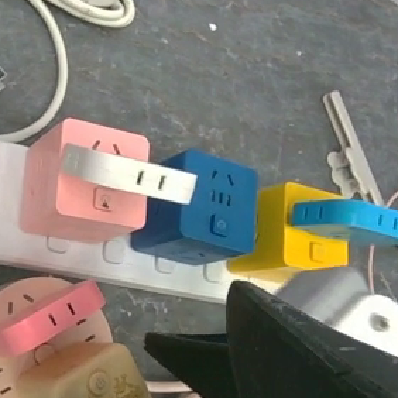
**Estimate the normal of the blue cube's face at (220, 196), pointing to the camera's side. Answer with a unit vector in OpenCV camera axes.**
x=0.59, y=-0.22, z=-0.77

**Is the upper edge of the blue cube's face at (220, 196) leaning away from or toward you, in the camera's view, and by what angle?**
Away from me by 16 degrees

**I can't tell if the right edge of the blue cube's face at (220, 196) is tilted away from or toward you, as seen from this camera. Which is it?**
Away from me

